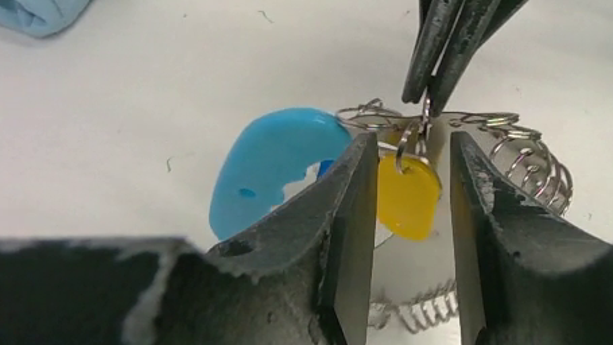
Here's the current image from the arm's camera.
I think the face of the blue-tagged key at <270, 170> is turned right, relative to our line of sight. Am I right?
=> nope
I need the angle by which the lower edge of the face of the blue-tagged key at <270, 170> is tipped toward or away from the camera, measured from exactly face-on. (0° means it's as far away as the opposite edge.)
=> away by 43°
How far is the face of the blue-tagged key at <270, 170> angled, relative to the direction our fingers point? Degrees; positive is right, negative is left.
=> -4
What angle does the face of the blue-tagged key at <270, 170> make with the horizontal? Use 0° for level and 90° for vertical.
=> 70°
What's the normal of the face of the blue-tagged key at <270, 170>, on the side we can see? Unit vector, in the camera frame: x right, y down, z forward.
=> [-0.22, 0.66, -0.72]
